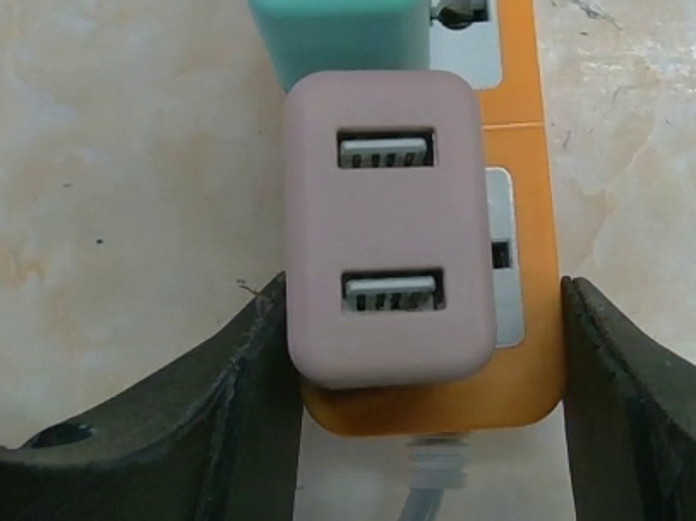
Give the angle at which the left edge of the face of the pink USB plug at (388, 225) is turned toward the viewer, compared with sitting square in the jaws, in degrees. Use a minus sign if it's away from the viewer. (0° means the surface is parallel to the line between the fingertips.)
6

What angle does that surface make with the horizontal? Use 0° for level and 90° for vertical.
10 deg.

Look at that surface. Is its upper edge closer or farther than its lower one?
Farther.

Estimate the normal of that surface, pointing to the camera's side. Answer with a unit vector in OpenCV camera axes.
[-0.01, -0.11, -0.99]

